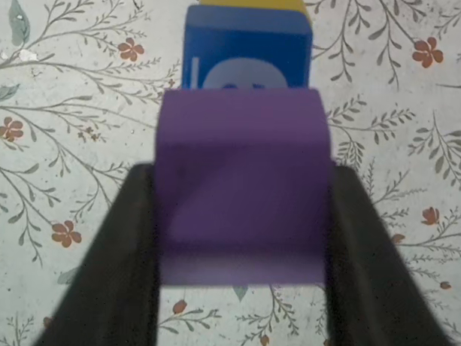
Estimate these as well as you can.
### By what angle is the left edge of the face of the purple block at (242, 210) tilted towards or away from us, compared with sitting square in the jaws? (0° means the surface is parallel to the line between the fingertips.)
0 degrees

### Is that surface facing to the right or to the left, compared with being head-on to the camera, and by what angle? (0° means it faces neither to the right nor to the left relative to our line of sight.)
1 degree right

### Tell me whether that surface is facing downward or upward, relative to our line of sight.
down

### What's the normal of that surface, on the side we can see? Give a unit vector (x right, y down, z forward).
(-0.01, 0.50, -0.86)

